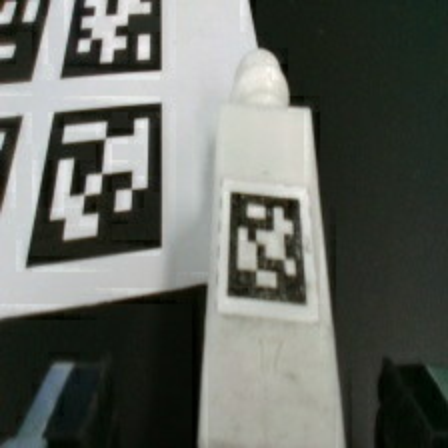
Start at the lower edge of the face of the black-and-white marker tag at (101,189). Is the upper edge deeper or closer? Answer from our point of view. deeper
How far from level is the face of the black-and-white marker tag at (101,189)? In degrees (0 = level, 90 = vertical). 0 degrees
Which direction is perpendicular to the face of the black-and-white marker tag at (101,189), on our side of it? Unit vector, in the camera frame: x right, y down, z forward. (0.03, -0.63, -0.77)
